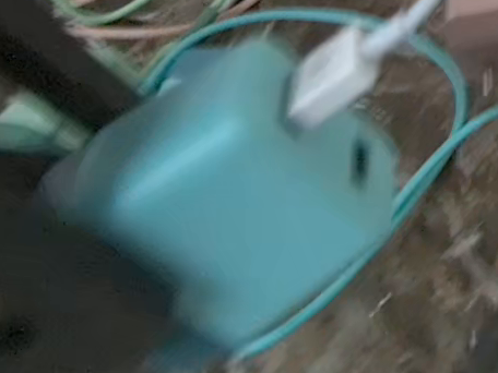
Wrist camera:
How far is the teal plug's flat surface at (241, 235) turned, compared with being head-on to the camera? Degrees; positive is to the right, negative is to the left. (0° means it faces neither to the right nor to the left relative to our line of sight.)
-3
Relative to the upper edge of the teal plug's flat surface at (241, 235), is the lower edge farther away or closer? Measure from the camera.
Farther away
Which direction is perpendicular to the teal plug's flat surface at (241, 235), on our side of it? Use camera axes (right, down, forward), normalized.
(-0.05, 0.67, -0.74)
